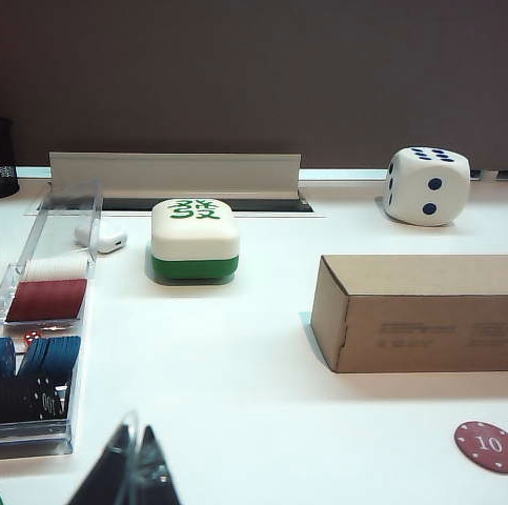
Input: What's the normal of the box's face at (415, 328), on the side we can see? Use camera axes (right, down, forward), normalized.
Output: (0.17, 0.41, -0.90)
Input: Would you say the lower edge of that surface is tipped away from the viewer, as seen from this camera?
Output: Yes.
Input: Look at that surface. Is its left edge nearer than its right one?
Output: Yes.
